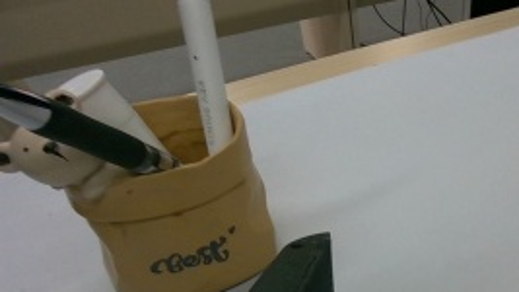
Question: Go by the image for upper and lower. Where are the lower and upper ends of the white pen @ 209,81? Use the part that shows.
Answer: 223,153 and 194,0

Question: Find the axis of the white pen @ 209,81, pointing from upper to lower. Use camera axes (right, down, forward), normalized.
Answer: [0.12, 0.99, 0.10]

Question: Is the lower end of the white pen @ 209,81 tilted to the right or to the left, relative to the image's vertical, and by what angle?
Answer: 11 deg right

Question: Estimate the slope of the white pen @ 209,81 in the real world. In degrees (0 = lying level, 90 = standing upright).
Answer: 63 deg

